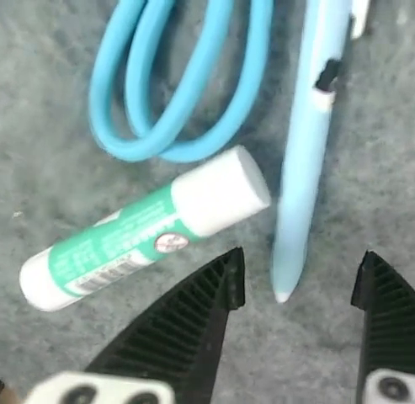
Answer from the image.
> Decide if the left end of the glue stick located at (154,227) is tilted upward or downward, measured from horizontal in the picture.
Downward.
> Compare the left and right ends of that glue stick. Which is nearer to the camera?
The right end.
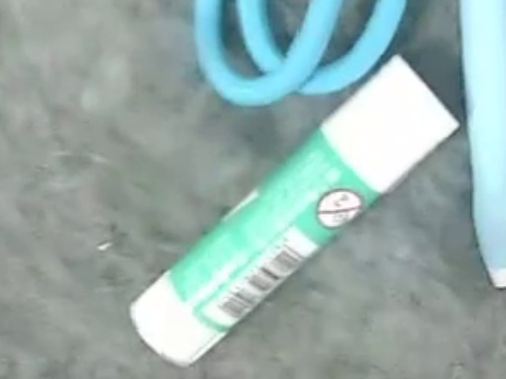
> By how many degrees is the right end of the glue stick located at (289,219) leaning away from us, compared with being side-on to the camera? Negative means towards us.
-14
